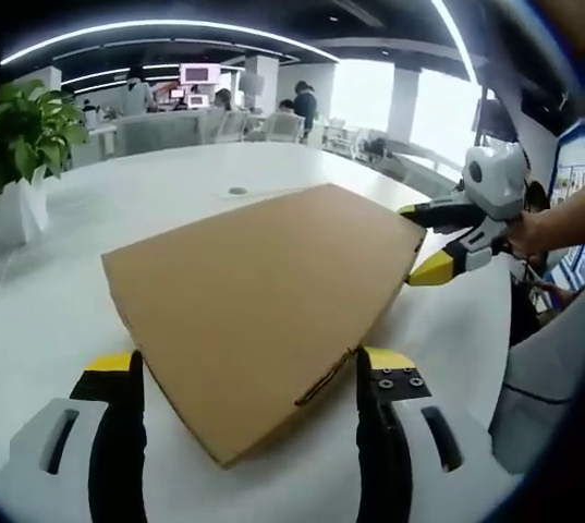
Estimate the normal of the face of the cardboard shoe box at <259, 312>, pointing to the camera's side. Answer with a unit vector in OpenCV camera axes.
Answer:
x=0.20, y=-0.76, z=-0.61
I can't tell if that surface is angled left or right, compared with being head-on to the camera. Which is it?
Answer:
Right
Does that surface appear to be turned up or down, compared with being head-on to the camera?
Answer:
Up
